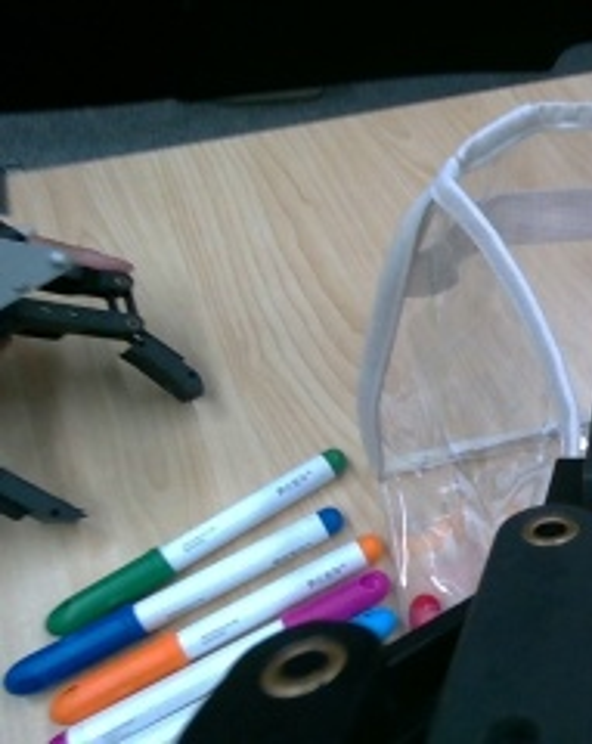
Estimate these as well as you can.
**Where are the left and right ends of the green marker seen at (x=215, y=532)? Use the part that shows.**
(x=49, y=629) and (x=344, y=456)

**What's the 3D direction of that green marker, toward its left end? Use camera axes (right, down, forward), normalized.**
x=-0.86, y=0.48, z=-0.16

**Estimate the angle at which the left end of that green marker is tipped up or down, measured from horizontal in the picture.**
30° down.

